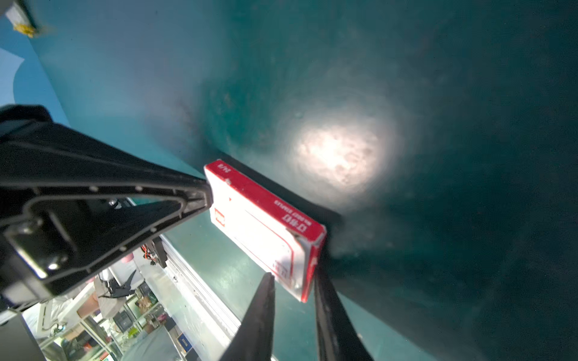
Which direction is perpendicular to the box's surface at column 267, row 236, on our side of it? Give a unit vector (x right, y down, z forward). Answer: (-0.61, 0.41, -0.67)
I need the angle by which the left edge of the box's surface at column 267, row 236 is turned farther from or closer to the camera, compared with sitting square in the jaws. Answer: 38° farther from the camera
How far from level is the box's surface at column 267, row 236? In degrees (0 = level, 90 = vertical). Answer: 1°
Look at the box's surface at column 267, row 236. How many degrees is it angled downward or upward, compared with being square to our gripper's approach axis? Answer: 1° downward
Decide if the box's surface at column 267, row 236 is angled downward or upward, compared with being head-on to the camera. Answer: Downward
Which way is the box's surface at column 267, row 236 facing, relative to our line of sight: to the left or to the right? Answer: To the left
